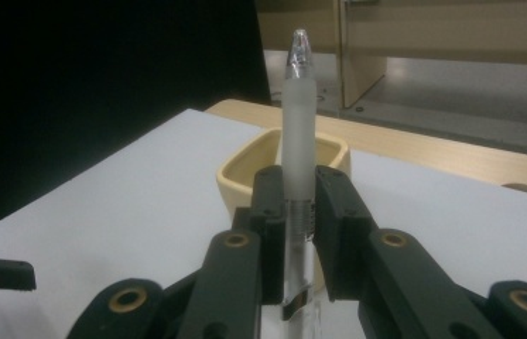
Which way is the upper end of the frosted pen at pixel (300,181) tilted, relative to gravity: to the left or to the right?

to the right

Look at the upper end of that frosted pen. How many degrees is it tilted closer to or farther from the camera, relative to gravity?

farther from the camera by 32°

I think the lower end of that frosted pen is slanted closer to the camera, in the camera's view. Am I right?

no

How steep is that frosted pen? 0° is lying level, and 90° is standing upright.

57°

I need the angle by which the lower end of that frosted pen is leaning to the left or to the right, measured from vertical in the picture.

0°

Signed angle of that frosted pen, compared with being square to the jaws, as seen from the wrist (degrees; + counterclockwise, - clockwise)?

1

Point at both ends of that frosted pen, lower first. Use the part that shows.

(301,338) and (299,30)

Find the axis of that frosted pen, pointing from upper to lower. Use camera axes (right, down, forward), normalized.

(0.02, 1.00, 0.09)

